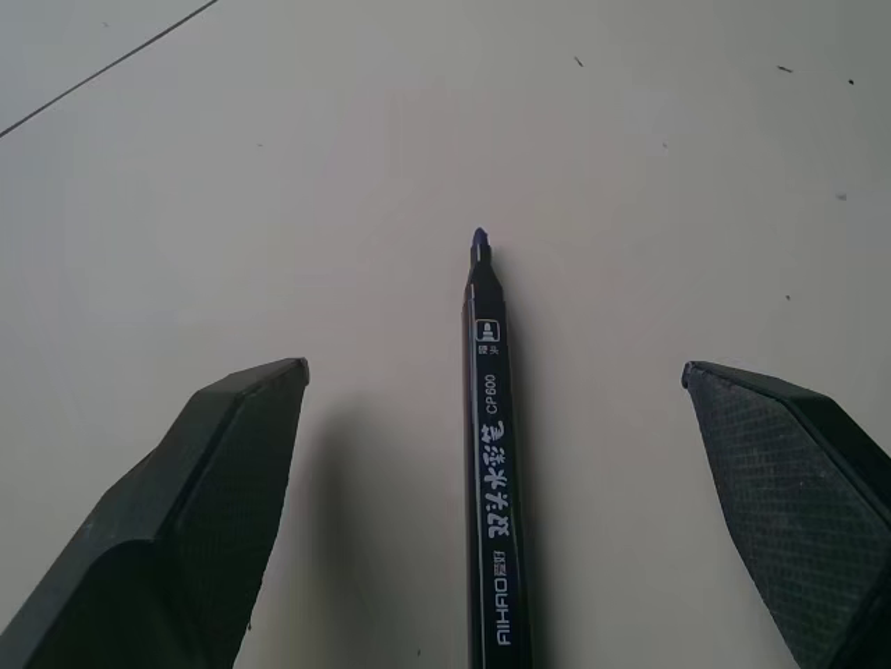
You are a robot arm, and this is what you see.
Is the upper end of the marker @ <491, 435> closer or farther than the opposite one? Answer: Farther.
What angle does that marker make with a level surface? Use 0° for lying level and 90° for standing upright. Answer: 0°.
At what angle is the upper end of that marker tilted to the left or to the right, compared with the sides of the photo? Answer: To the left by 3°.
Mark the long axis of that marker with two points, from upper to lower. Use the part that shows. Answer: <479, 229> and <504, 668>
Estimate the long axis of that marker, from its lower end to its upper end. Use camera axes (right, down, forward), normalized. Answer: x=-0.02, y=-0.87, z=0.49
